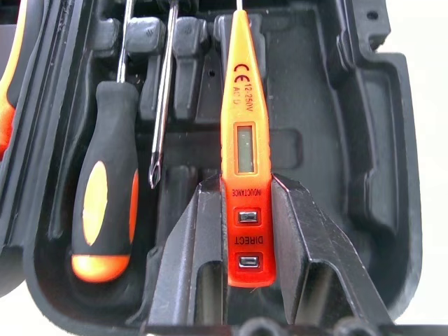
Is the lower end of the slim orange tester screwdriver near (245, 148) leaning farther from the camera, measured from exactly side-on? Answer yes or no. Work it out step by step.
Ends: lower (250, 287); upper (239, 0)
Axis, upper to lower (right, down, forward): [0.02, 0.97, -0.23]
Result: No

